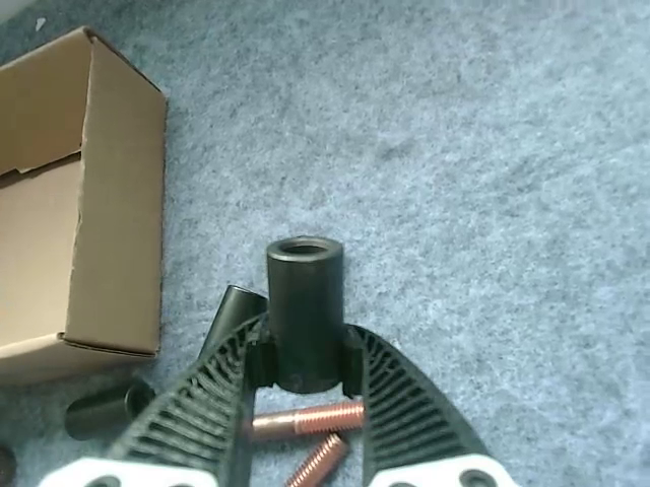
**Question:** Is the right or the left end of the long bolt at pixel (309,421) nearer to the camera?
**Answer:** right

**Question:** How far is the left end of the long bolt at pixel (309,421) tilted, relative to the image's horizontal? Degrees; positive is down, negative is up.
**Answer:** 8

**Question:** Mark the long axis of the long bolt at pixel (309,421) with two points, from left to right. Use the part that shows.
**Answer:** (252,429) and (364,413)

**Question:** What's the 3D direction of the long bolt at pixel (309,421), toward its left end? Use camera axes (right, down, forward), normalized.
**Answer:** x=-0.95, y=0.21, z=0.21

